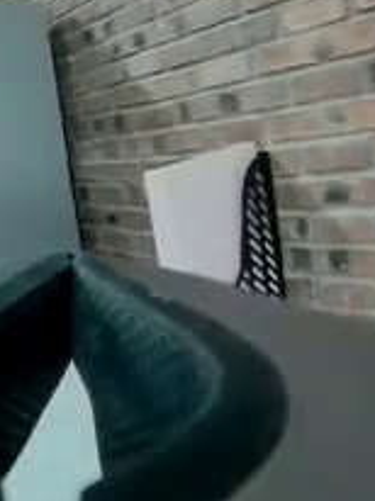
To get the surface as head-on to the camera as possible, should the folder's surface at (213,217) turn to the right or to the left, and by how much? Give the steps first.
Normal (right, down, forward): x=0.61, y=0.10, z=-0.78
Result: turn it 42 deg left
